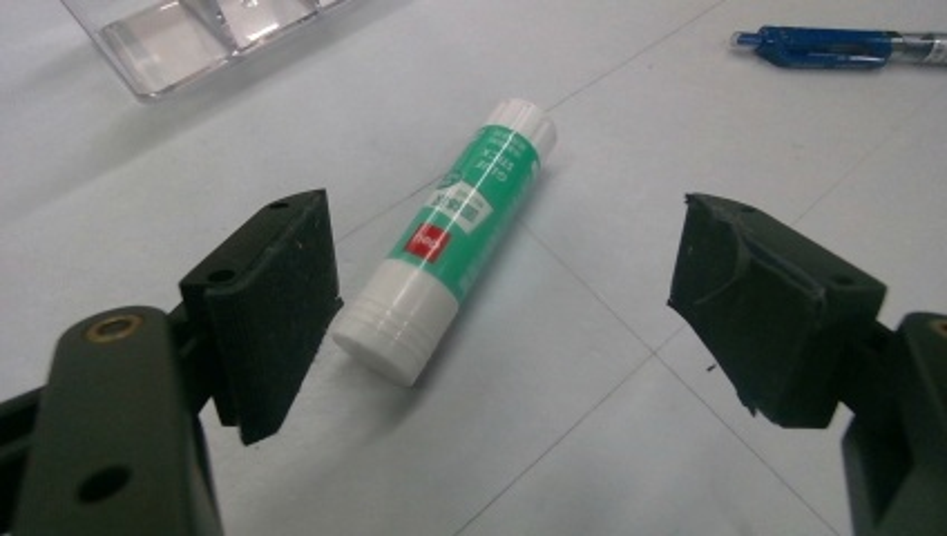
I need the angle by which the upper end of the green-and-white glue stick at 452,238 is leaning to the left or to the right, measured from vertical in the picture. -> 34 degrees right
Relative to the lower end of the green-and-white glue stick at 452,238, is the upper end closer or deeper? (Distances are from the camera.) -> deeper
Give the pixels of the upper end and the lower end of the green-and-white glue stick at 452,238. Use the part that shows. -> 539,110 and 367,364
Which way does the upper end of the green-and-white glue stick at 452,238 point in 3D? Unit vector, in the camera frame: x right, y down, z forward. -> x=0.49, y=-0.78, z=0.39
